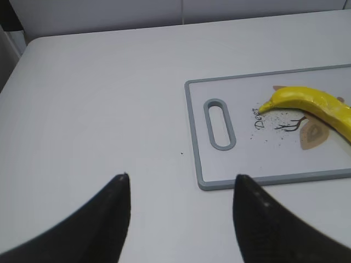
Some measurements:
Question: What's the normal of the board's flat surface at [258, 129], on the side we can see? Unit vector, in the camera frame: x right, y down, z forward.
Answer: [-0.06, -0.63, -0.77]

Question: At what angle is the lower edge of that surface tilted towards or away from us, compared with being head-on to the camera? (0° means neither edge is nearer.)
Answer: 40 deg towards us.

